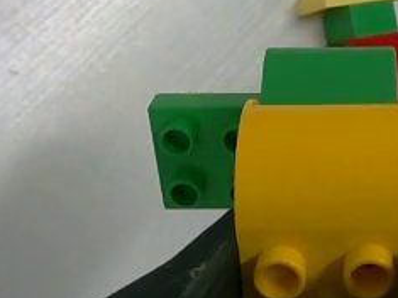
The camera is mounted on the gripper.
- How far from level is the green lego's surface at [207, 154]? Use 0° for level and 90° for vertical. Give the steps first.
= Normal (right, down, forward): (-0.15, 0.37, -0.91)
Up: (0.35, 0.01, -0.94)
Result: 36 deg
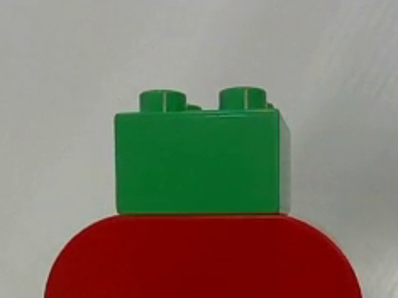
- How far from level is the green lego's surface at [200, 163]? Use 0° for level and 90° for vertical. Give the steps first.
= Normal (right, down, forward): (-0.23, -0.14, -0.96)
Up: (-0.32, -0.32, -0.89)
Result: 12 deg
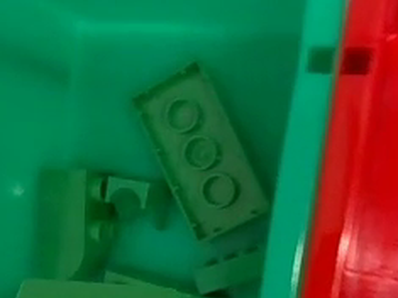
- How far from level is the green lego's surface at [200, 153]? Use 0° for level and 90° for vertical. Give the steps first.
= Normal (right, down, forward): (-0.24, -0.15, -0.96)
Up: (-0.24, -0.10, -0.97)
Result: 3 deg
